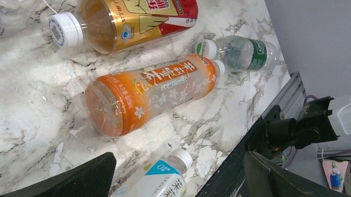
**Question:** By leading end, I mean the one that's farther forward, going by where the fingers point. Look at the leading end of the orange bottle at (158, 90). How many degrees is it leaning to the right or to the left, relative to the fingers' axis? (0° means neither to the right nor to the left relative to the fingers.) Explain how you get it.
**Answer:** Ends: right (224, 65); left (91, 115)
Axis, left to right (right, down, forward): (0.67, -0.30, 0.68)
Fingers: (0.03, -0.68, 0.73)
Result: To the right by 41 deg

